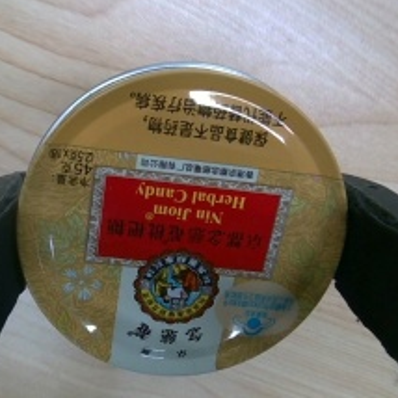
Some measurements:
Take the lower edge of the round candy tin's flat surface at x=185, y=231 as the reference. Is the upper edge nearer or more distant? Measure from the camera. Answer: Nearer.
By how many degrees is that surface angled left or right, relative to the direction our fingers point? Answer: Right by 1°.
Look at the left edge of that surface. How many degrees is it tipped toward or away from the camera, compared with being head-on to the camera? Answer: Toward the camera by 7°.
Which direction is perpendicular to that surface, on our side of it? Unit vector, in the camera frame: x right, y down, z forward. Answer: (0.15, 0.31, -0.94)
